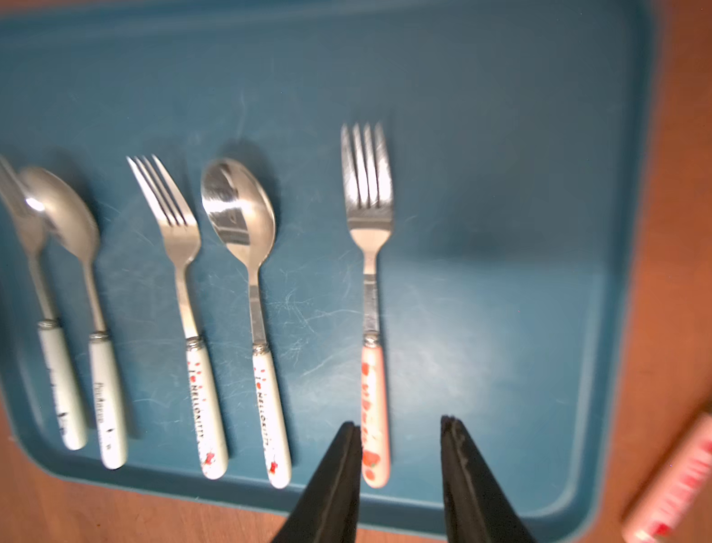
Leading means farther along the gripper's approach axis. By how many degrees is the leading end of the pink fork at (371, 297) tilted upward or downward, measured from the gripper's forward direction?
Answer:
70 degrees upward.
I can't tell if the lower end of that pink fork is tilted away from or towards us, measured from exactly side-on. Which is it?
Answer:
Away from us.
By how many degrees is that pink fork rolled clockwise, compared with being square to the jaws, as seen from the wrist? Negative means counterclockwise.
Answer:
-1
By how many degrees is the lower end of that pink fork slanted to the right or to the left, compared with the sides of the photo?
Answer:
1 degree to the right.
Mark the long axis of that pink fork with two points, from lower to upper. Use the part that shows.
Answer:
(375, 488) and (367, 123)
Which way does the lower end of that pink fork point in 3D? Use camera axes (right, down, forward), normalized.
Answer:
(0.03, 0.99, 0.13)
